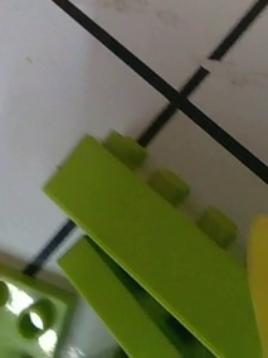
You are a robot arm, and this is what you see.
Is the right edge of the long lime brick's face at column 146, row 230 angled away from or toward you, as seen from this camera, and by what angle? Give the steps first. Normal (right, down, forward): x=-0.09, y=-0.19, z=-0.98
Result: 4° toward me.
